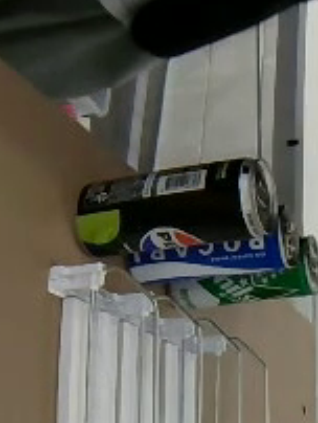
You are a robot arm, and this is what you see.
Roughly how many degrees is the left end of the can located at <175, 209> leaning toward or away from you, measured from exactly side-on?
23 degrees away.
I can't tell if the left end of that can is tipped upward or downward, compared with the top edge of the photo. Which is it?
Down.
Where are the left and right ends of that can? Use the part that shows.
<76, 226> and <274, 195>
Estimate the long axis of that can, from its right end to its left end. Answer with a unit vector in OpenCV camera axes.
x=-0.91, y=0.14, z=0.40
